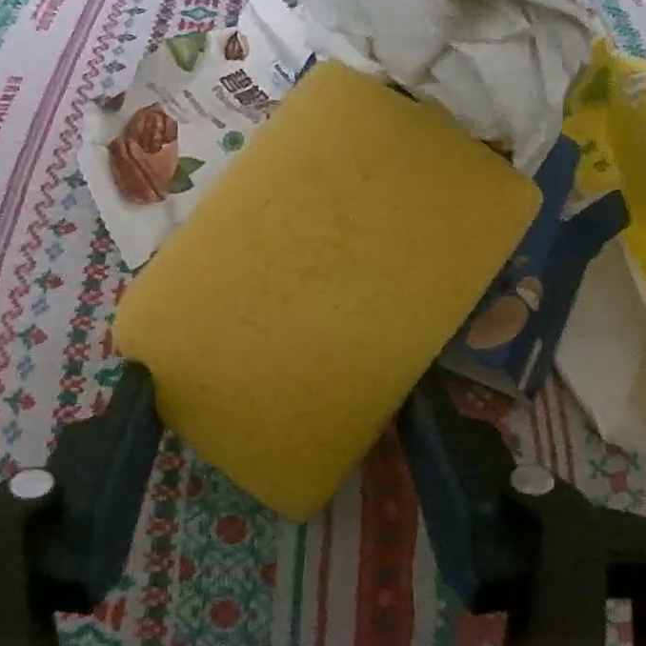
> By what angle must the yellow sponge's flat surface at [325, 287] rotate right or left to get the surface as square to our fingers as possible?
turn it right by 8 degrees
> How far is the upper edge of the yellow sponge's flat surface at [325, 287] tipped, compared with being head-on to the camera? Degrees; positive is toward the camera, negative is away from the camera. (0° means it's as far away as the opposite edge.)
-7
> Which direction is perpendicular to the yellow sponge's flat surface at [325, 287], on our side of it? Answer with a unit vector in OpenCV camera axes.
[-0.04, -0.06, -1.00]
